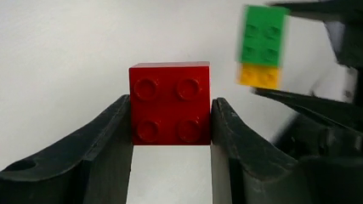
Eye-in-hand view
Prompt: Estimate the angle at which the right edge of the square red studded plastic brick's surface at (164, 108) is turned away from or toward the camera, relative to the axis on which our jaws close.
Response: toward by 4°

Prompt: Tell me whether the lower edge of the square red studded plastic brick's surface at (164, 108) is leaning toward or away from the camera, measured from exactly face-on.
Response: away

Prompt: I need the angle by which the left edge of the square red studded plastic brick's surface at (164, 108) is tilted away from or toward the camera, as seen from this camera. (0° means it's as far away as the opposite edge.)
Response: away by 8°

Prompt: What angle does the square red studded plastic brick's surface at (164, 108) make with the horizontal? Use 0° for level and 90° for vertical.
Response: 45°

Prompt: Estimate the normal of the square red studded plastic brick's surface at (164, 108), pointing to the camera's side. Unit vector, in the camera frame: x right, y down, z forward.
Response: (-0.08, 0.22, -0.97)

